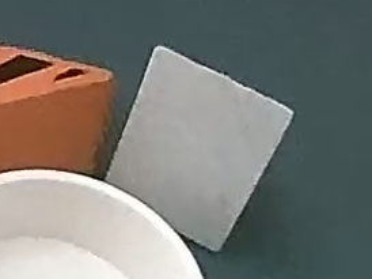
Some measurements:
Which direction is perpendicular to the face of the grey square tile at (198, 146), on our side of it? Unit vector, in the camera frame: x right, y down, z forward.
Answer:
(-0.18, 0.56, -0.81)
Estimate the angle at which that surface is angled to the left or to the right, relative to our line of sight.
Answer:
12 deg to the left.
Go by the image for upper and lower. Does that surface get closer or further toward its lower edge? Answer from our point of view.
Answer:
Further.
